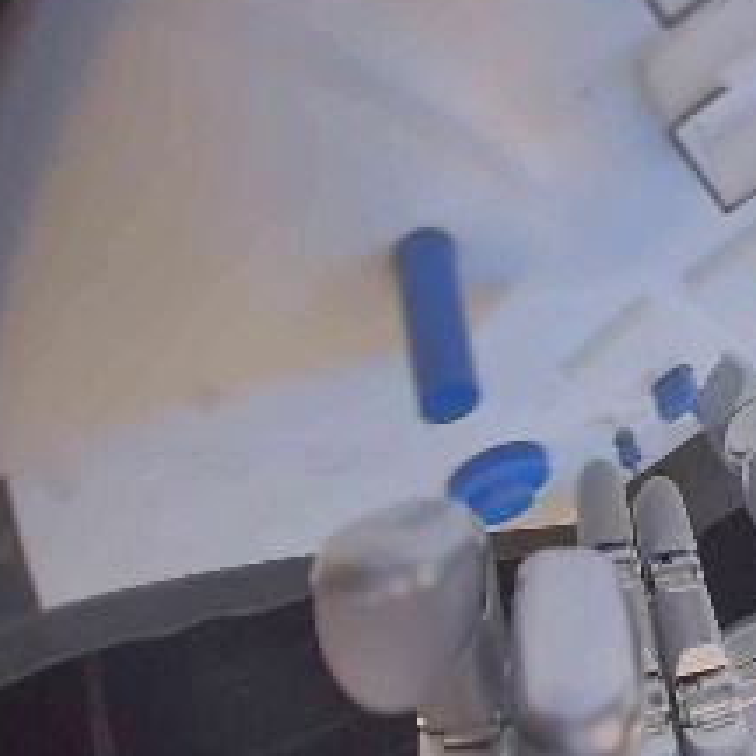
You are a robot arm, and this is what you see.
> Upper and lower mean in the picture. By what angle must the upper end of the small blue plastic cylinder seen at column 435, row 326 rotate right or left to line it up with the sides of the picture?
turn it right by 10°
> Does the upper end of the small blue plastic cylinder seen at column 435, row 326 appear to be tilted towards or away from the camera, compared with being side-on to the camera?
away from the camera
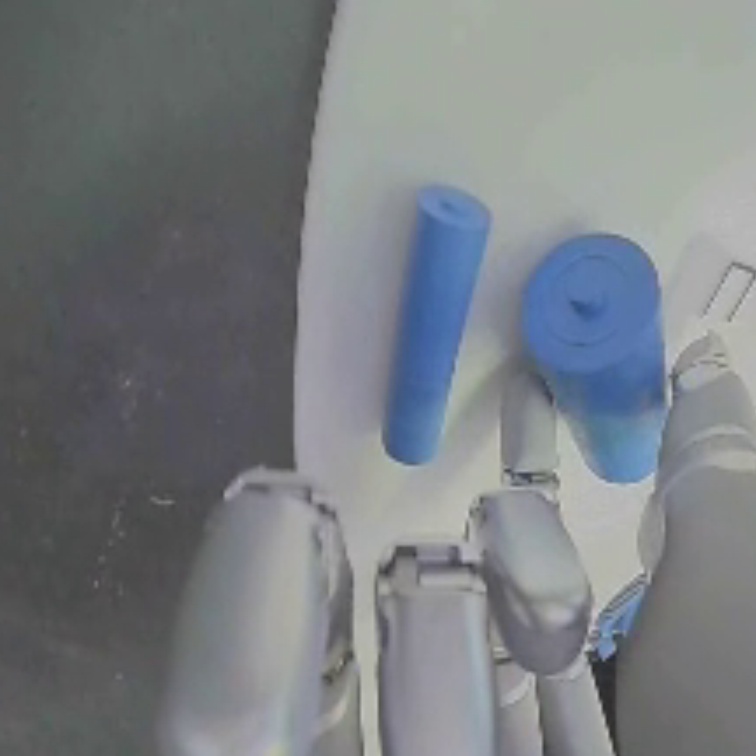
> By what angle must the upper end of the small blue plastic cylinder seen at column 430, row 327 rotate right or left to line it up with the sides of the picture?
turn it left by 11°
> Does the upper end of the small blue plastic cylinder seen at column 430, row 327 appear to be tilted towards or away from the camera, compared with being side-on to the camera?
towards the camera
